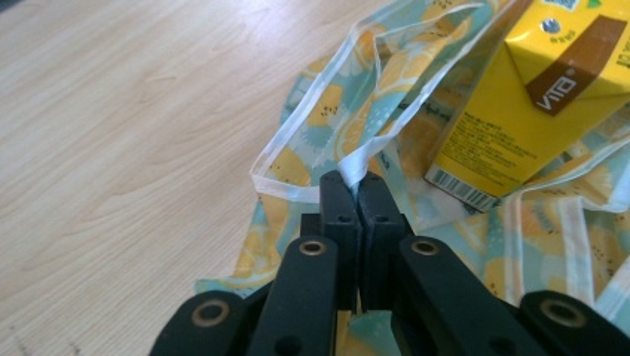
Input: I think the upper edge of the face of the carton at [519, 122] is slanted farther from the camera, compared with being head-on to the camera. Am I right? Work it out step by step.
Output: Normal (right, down, forward): [-0.58, 0.74, -0.34]
Result: Nope
